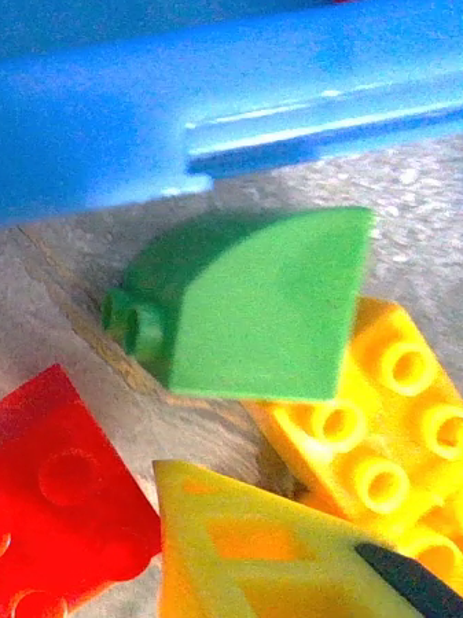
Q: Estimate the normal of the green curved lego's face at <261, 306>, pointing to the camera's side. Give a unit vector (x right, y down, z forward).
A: [0.43, 0.17, -0.88]
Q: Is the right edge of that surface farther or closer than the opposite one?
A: Farther.
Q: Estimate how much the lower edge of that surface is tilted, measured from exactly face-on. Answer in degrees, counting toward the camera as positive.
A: -11
